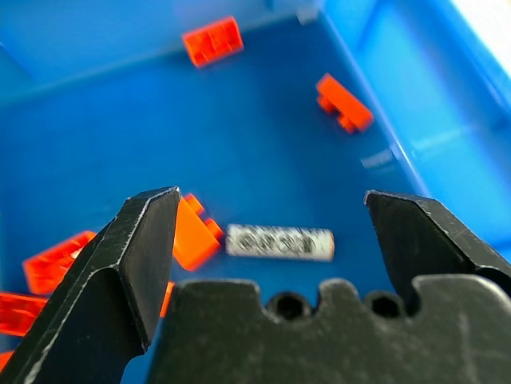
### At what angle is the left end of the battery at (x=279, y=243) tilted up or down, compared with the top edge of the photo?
Up by 3 deg

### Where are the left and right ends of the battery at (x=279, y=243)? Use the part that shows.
(x=226, y=240) and (x=334, y=246)

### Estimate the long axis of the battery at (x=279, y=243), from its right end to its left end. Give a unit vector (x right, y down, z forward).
[-1.00, -0.05, 0.03]

